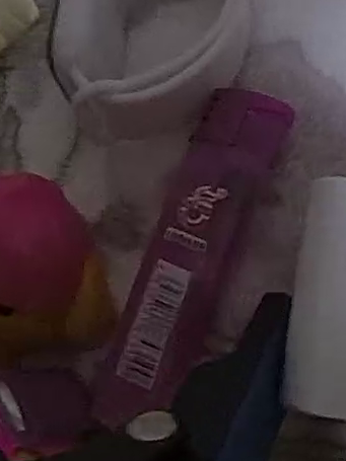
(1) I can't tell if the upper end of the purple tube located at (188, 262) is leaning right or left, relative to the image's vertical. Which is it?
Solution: Right
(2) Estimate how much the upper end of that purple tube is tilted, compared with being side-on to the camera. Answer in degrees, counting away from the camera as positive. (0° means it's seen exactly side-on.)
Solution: 3
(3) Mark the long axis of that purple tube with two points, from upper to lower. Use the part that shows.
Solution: (262, 91) and (126, 436)
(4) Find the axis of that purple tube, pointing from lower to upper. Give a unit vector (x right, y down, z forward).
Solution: (0.40, -0.91, 0.09)
